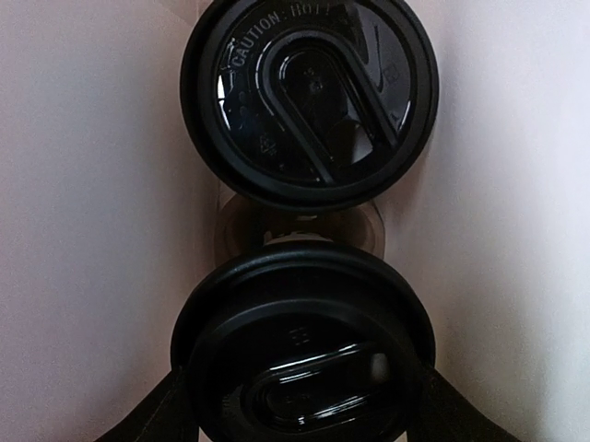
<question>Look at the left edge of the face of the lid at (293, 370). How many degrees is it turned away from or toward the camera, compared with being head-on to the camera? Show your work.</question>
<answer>Normal (right, down, forward): [-0.02, 0.12, -0.99]
Result: away from the camera by 1 degree</answer>
